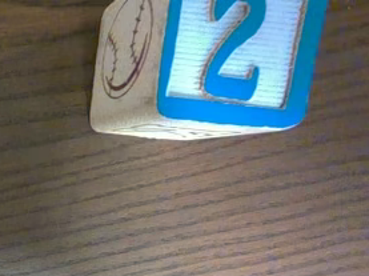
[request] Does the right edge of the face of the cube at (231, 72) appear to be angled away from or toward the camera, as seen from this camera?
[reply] Away from the camera
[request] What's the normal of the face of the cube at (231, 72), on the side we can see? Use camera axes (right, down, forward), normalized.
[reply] (0.54, -0.03, -0.84)
